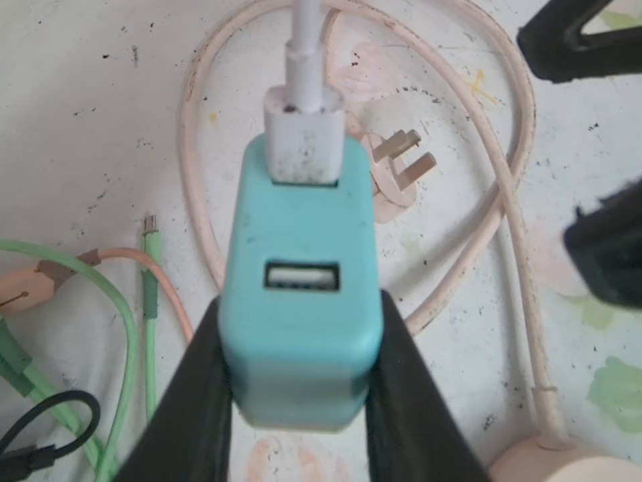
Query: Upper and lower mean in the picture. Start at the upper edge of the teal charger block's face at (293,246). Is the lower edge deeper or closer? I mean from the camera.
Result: closer
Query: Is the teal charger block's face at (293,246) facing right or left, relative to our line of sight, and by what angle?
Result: right by 1°
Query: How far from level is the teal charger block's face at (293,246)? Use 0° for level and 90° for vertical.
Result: 20°
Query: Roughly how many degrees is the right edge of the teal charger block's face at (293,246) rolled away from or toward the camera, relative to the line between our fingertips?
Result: away by 1°
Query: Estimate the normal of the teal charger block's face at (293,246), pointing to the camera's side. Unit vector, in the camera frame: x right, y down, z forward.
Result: (0.06, -0.39, -0.92)
